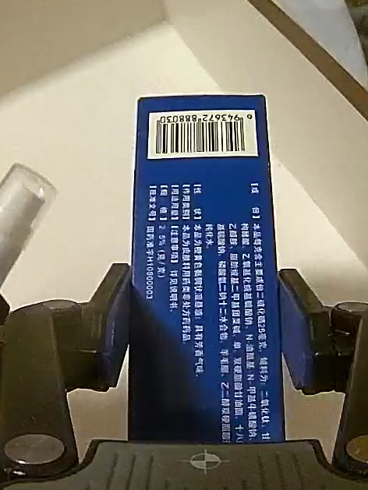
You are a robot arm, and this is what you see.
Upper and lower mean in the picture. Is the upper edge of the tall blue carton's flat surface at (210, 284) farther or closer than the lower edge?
Farther.
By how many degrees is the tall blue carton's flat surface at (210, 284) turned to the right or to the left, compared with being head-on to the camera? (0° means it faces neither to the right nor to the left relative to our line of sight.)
1° left.
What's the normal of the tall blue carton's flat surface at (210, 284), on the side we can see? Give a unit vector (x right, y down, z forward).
[-0.05, -0.39, -0.92]
